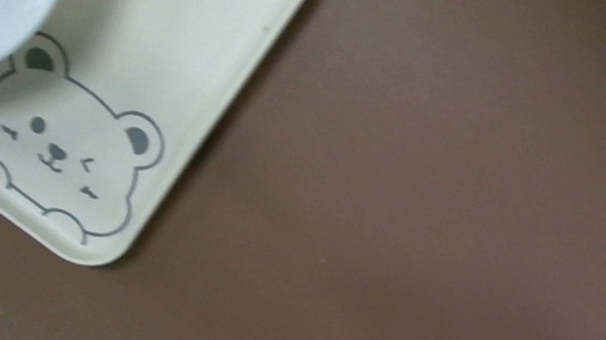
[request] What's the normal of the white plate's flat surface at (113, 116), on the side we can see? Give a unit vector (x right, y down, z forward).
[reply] x=-0.24, y=0.00, z=-0.97
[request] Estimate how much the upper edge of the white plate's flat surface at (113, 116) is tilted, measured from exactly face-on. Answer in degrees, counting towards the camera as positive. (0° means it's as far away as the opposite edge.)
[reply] -3
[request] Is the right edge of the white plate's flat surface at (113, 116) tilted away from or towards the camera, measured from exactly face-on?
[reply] Towards.
